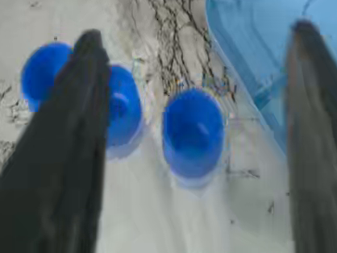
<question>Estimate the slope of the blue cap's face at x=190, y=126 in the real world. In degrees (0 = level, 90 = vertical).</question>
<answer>14°</answer>
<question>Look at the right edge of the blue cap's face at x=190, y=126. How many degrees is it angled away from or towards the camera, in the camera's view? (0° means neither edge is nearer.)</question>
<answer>towards by 2°</answer>
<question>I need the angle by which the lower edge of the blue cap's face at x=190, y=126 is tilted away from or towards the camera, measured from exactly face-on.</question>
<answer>towards by 9°</answer>
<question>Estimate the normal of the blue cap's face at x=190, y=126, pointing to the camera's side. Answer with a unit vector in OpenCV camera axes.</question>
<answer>[-0.07, -0.15, -0.99]</answer>
